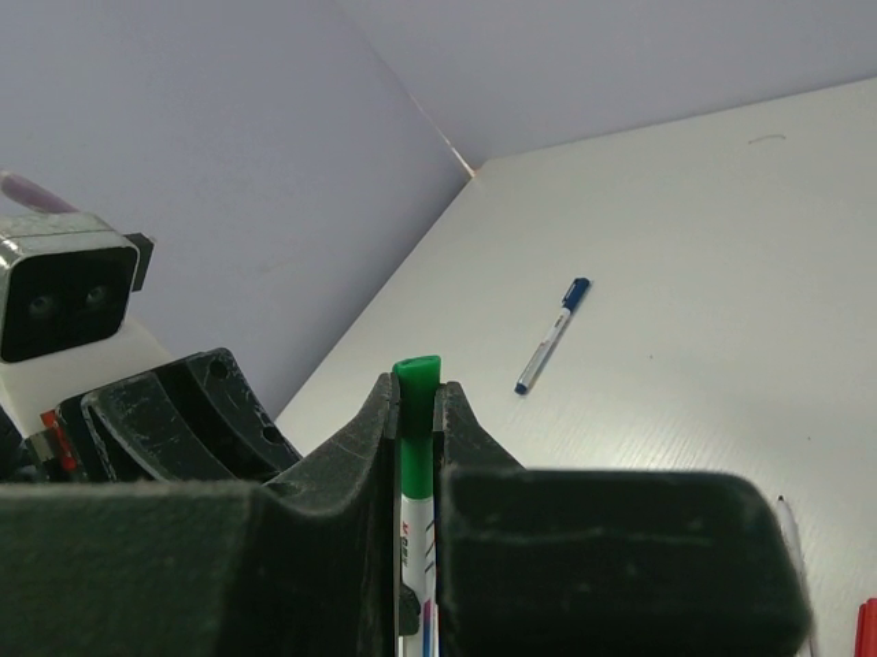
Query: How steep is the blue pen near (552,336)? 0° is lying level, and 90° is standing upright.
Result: 1°
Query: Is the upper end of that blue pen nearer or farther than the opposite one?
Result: farther
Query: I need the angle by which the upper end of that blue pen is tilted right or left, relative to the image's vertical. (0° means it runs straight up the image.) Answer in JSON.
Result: {"direction": "right", "degrees": 30}
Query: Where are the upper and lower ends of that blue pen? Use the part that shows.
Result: (586,278) and (519,394)
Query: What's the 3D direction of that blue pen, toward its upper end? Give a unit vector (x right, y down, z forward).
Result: (0.53, -0.79, 0.32)
